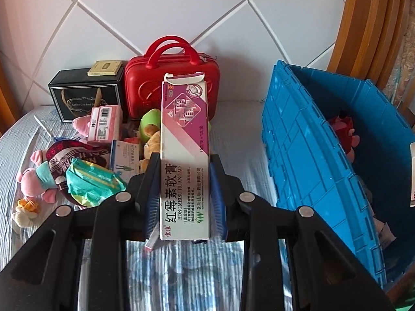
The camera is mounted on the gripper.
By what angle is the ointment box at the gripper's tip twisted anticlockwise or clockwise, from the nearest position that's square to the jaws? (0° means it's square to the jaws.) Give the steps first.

Ends: upper [184, 73]; lower [186, 241]
Axis, lower to upper (right, down, forward): x=-0.03, y=-1.00, z=0.06
Fingers: x=-0.12, y=-0.48, z=0.87
Result: anticlockwise by 1°

